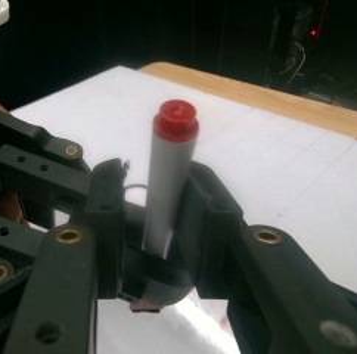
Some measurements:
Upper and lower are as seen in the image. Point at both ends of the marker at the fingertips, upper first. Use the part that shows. 180,100 and 152,255
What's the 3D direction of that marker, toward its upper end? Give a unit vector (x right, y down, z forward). (0.17, -0.82, -0.55)
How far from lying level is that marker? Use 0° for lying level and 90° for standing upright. 79°
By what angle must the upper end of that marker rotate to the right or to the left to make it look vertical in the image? Turn it to the left by 10°
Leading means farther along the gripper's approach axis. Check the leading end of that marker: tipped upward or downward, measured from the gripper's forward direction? Downward
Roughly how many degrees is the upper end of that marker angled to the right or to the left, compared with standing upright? To the right by 10°
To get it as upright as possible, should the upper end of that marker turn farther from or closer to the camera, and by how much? Turn it closer to the camera by 4°
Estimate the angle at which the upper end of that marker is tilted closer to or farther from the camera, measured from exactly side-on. Closer to the camera by 36°
